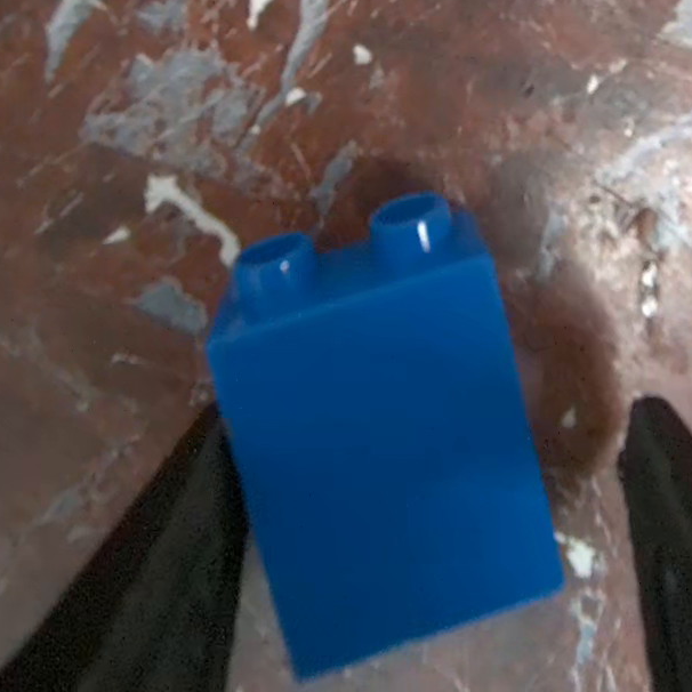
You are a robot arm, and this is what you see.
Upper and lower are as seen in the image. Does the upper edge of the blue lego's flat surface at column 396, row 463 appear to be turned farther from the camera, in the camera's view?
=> Nope.
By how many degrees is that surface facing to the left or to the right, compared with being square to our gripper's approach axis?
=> 5° to the right.
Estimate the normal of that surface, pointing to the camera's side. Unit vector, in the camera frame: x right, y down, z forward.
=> [-0.01, 0.46, -0.89]
